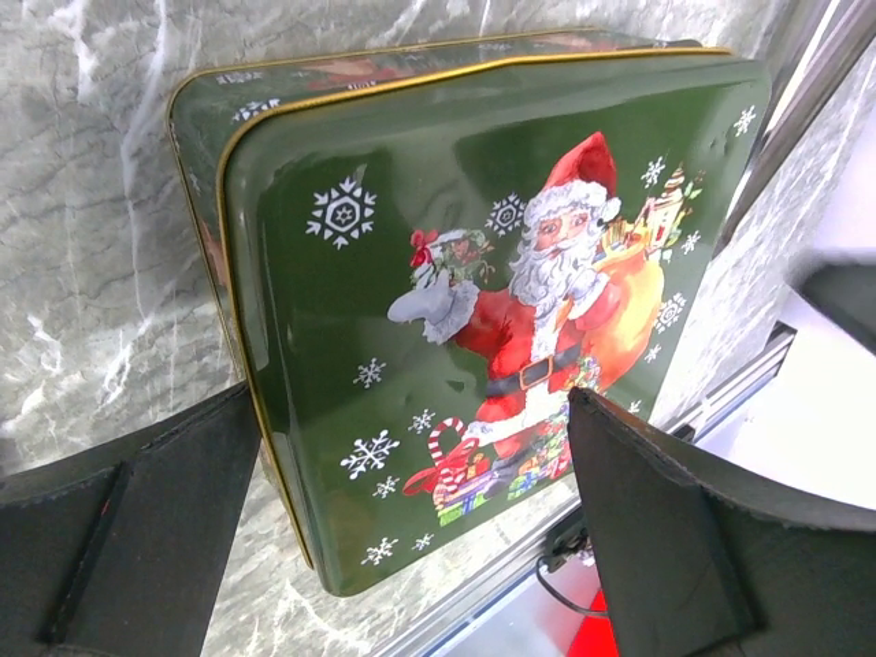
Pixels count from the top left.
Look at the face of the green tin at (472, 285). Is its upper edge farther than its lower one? no
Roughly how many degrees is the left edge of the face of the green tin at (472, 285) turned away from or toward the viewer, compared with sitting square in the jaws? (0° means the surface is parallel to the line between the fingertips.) toward by 34°
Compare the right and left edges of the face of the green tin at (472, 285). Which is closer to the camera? left
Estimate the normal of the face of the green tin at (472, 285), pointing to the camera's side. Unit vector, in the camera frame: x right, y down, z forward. (0.55, 0.51, -0.66)
